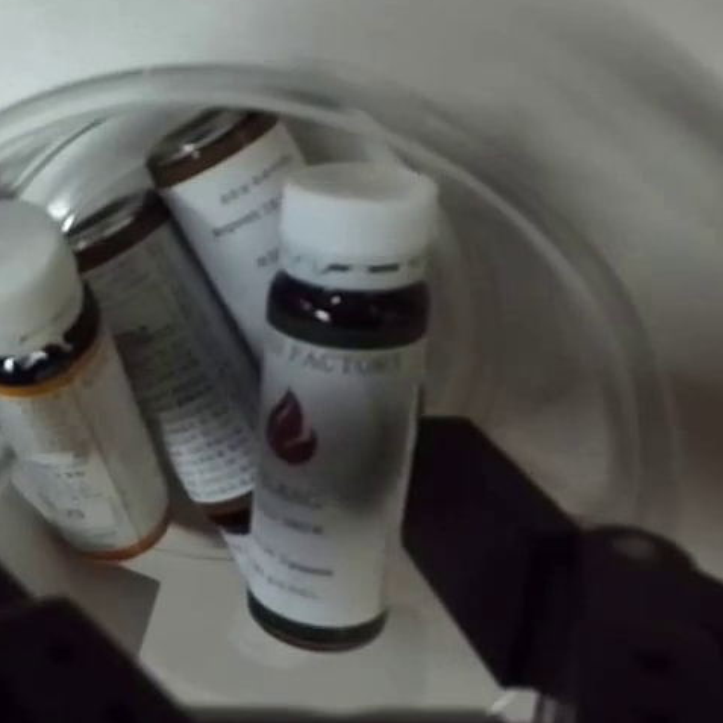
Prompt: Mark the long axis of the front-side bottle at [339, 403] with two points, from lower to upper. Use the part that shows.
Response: [313, 648] and [365, 160]

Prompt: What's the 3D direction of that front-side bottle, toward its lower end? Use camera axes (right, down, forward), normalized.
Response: x=-0.10, y=0.92, z=0.39

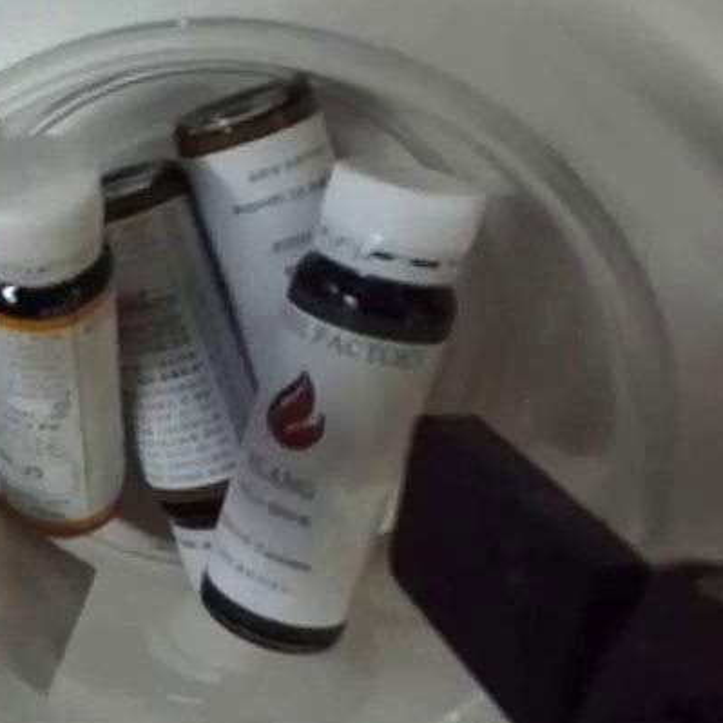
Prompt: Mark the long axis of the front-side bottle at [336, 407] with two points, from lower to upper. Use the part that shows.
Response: [262, 644] and [412, 166]

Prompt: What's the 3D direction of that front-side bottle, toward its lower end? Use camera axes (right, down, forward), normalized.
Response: x=-0.27, y=0.91, z=0.31

